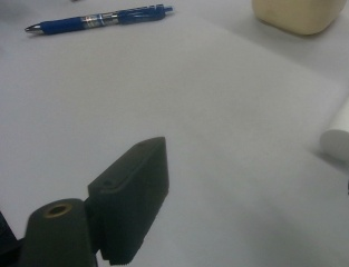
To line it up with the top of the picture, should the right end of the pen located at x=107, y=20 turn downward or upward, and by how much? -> Turn it 7° down.
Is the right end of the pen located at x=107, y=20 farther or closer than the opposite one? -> Closer.
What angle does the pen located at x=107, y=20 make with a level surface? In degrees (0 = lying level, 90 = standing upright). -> 1°.
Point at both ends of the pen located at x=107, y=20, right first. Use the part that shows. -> x=174, y=12 and x=24, y=29
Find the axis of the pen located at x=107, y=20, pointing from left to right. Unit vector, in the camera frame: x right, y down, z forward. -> (0.98, -0.20, -0.08)
